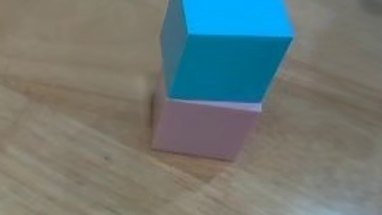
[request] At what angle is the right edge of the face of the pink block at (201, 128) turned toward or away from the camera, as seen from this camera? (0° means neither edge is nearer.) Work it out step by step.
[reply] Normal (right, down, forward): (-0.01, 0.77, -0.64)
Result: 0°
